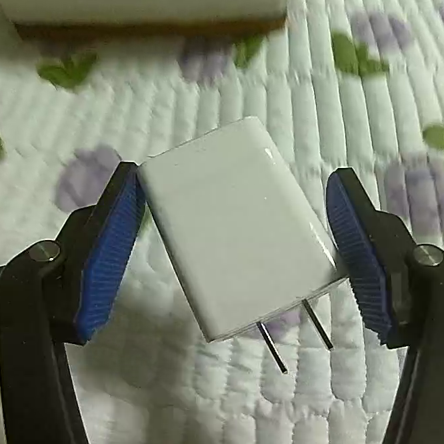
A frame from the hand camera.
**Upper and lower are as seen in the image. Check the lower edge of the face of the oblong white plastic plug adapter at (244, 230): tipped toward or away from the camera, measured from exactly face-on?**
Toward the camera.

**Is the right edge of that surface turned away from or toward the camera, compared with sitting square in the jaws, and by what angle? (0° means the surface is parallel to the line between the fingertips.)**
Toward the camera by 4°.

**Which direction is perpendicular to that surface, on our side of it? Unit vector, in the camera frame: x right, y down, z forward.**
[-0.09, -0.28, -0.96]

